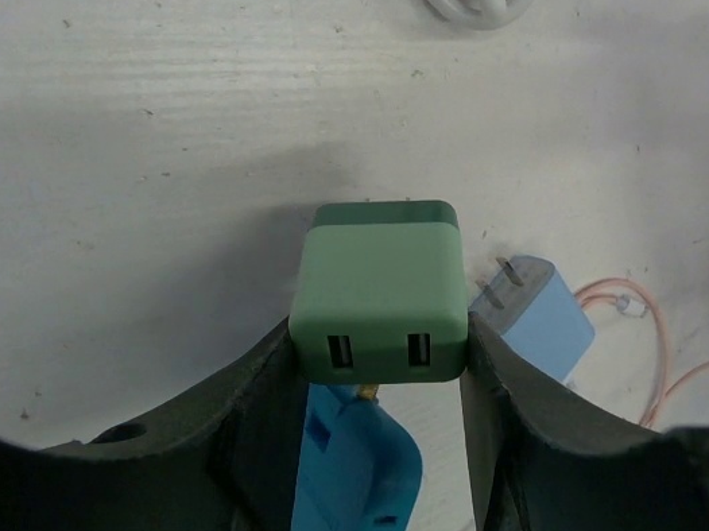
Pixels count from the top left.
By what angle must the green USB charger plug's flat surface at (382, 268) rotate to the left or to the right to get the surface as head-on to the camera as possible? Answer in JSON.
{"turn": "right", "degrees": 4}
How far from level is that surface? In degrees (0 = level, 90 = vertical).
62 deg
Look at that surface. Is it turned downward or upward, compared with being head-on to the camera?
up
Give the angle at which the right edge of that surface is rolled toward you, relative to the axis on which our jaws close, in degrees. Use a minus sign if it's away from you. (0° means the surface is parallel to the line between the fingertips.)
1
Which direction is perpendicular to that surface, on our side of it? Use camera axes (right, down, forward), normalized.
(-0.09, -0.67, -0.74)
